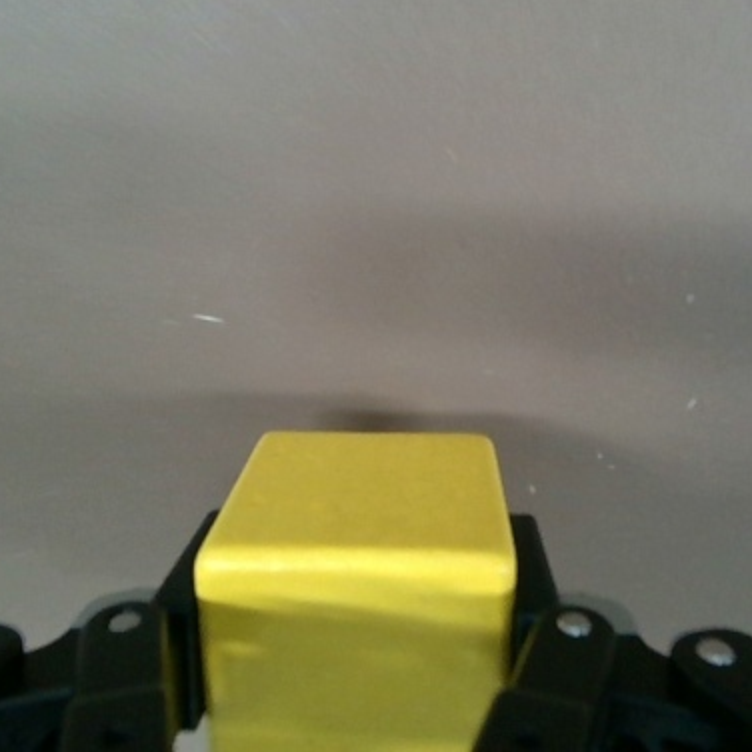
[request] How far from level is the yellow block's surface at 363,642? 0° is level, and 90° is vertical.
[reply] 6 degrees
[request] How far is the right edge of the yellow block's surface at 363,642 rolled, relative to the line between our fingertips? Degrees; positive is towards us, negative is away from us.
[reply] 1
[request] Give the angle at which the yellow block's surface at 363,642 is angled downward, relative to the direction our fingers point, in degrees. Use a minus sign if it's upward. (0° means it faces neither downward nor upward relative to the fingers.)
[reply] 0
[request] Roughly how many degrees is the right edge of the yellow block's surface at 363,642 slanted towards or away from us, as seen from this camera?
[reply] Towards us by 5 degrees
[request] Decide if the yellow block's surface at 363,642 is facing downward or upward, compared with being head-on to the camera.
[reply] Downward
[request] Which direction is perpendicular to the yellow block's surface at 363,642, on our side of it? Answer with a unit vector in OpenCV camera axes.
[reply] (-0.07, 0.25, -0.97)
